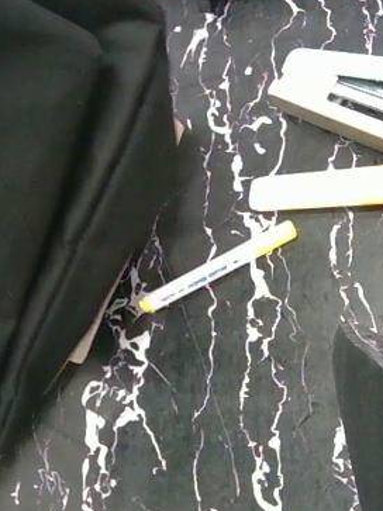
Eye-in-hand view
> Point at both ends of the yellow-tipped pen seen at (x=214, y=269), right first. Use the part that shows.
(x=295, y=226) and (x=133, y=312)
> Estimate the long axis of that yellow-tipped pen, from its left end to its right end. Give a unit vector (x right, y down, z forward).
x=0.82, y=-0.45, z=-0.34
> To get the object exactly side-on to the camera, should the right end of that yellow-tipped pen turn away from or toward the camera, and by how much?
Turn it away from the camera by 19 degrees
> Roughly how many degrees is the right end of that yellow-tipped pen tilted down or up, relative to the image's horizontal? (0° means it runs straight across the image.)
Up by 28 degrees
